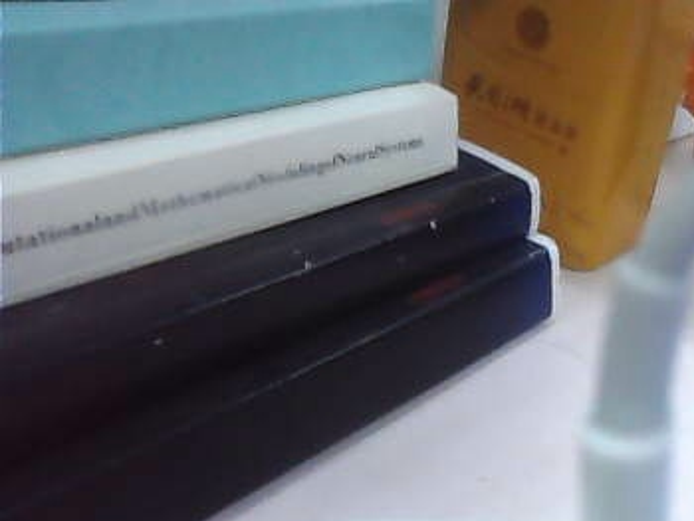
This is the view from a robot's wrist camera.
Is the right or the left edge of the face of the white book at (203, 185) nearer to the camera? left
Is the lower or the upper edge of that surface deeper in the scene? lower
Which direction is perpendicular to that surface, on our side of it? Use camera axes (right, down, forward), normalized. [0.72, 0.21, -0.66]
